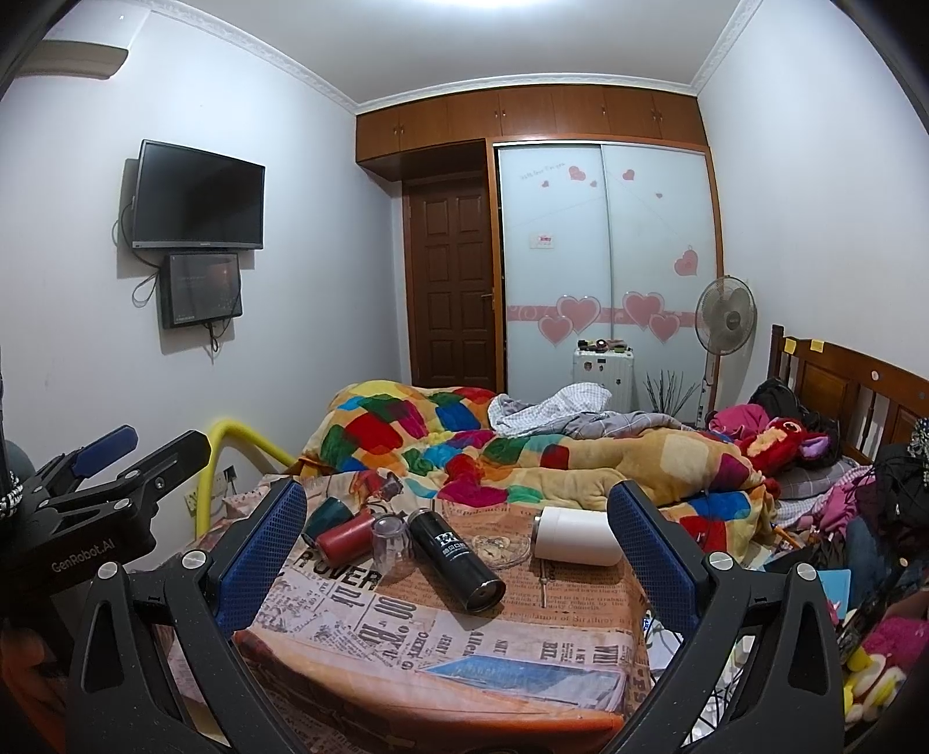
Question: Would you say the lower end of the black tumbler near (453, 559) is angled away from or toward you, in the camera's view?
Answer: toward

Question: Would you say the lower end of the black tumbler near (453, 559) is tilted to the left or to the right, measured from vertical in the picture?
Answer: right

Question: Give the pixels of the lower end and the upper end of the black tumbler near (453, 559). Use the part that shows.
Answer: (493, 606) and (415, 511)

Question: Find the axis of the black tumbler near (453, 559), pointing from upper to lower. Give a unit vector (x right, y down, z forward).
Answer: x=0.51, y=0.25, z=-0.82

